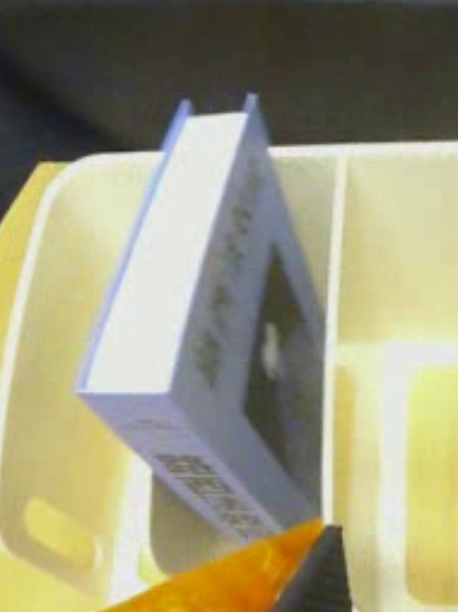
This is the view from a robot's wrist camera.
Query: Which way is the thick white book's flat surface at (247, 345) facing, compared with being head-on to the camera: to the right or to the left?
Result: to the right
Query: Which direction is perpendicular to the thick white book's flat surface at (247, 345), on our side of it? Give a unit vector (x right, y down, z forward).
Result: x=0.93, y=-0.05, z=-0.37
